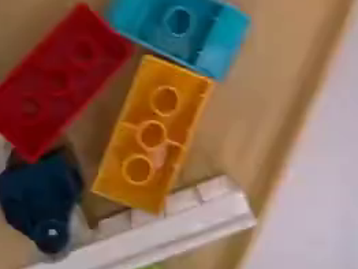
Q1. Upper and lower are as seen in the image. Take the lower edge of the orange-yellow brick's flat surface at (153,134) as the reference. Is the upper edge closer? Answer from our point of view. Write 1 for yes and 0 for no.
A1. 1

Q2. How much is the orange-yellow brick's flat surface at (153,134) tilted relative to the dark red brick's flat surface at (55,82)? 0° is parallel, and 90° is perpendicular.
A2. 14 degrees

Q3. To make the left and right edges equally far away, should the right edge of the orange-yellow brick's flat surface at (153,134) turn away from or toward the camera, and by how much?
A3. 0 degrees

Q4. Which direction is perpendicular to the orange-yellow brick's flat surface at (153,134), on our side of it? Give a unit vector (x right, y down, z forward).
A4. (0.05, 0.20, -0.98)

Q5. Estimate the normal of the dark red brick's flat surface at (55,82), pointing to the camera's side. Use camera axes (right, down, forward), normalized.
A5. (0.22, 0.03, -0.97)

